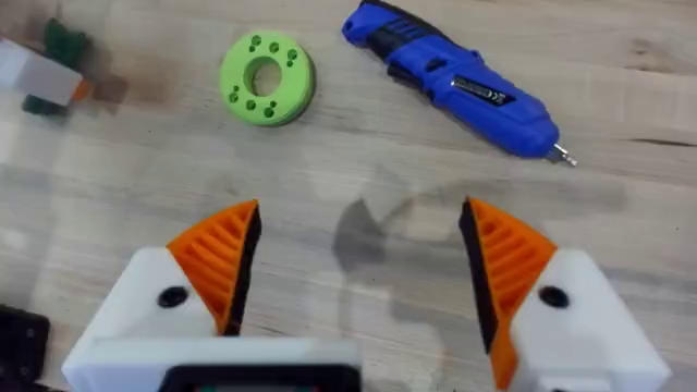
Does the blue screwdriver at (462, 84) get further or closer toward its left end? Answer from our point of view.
Further.
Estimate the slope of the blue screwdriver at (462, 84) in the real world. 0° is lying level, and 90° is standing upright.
4 deg.
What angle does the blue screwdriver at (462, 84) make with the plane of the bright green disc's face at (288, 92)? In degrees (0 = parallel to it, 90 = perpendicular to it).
4 deg.
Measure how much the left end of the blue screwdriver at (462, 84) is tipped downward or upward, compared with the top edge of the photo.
Up by 37 deg.
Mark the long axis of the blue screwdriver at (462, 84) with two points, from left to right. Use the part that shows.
(355, 5) and (573, 167)
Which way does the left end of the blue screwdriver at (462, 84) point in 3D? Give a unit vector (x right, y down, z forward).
x=-0.74, y=-0.65, z=0.20
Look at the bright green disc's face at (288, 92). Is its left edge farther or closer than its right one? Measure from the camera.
Farther.
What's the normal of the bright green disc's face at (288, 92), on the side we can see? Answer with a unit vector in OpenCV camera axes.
x=-0.17, y=-0.01, z=-0.98
